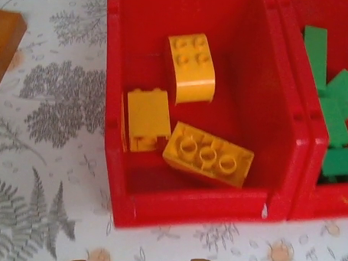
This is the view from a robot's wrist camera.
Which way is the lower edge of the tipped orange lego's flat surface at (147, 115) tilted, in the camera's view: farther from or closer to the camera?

closer

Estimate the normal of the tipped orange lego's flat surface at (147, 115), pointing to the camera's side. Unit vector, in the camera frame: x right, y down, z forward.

x=0.10, y=-0.42, z=-0.90

